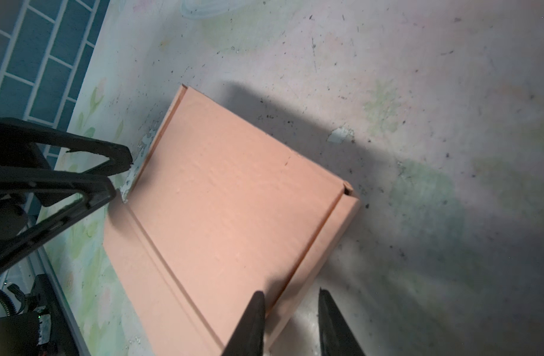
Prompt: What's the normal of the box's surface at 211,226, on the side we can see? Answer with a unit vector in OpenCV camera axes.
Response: (-0.51, -0.22, -0.83)

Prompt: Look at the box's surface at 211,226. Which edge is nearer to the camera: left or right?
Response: The right edge.

